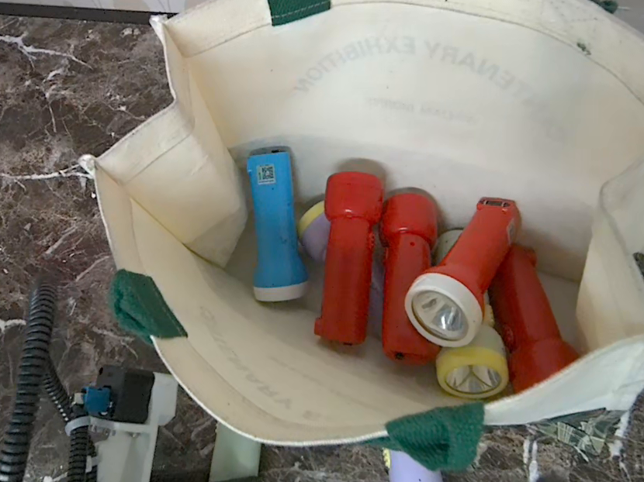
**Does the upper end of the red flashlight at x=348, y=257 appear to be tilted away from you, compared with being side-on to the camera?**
Yes

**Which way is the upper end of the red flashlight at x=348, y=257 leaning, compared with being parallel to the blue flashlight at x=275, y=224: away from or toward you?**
Away

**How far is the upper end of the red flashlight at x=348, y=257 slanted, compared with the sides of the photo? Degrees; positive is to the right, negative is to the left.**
4

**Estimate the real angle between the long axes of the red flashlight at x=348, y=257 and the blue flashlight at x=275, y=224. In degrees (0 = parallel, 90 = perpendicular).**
17°

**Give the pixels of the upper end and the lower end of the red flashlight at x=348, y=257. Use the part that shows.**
x=353, y=171 and x=343, y=344

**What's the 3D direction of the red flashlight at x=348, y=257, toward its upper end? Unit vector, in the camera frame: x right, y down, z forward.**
[0.08, -0.98, 0.17]

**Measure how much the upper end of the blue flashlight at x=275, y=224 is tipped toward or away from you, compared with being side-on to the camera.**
0°

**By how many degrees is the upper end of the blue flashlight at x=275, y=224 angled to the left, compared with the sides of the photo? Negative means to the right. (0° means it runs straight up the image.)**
7

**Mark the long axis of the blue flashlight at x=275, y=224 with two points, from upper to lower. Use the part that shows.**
x=266, y=149 and x=283, y=301

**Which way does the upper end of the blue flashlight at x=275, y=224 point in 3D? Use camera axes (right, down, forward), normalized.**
[-0.12, -0.99, -0.04]

